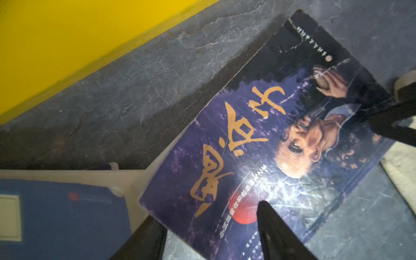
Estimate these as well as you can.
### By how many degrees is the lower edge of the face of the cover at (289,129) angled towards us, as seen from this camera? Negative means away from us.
4

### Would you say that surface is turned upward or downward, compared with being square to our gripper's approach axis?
upward

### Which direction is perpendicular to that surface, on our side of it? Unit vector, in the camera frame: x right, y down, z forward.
x=0.04, y=-0.06, z=-1.00

